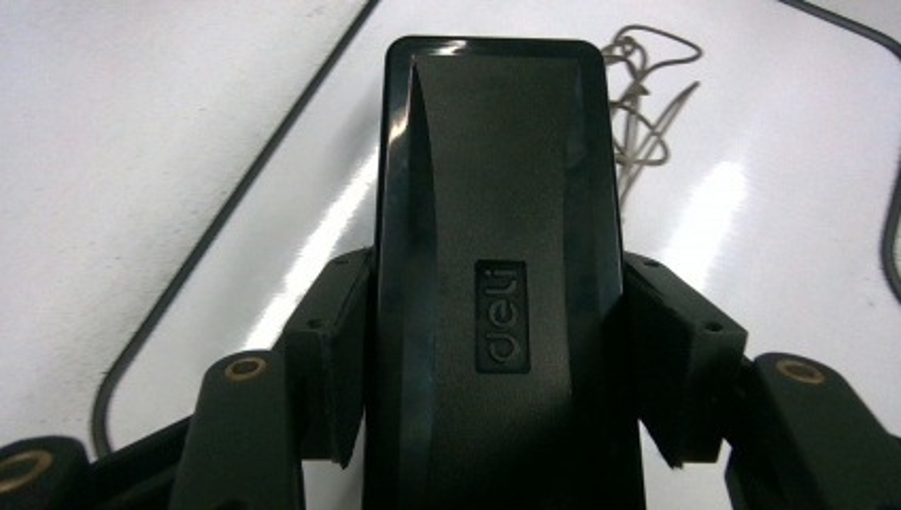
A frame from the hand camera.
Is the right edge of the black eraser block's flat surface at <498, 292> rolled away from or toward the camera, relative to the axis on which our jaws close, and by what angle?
1 deg away from the camera
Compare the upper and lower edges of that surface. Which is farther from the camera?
the upper edge
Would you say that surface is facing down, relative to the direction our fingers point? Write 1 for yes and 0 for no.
0
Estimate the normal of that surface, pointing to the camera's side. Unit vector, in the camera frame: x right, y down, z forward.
x=0.02, y=-0.28, z=-0.96
